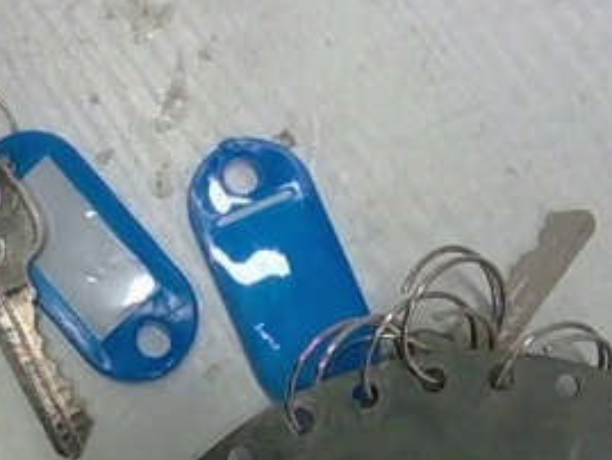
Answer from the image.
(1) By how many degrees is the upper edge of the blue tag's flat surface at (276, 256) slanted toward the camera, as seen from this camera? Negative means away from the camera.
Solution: -8
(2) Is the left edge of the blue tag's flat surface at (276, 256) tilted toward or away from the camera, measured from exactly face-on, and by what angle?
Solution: toward by 5°
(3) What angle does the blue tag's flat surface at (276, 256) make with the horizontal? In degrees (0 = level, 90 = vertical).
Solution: 2°
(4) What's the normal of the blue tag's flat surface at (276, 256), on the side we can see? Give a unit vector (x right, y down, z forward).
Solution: [0.11, -0.16, -0.98]
